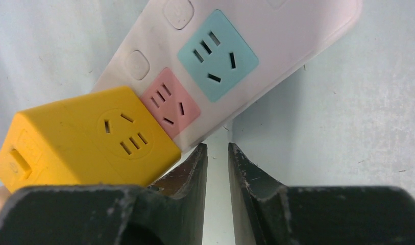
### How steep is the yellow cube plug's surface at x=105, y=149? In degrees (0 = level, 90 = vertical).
87°

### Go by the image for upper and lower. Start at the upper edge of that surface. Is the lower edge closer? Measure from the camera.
yes

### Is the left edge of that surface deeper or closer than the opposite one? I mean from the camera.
closer

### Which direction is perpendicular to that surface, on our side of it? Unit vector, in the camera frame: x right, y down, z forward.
x=0.66, y=-0.49, z=-0.57

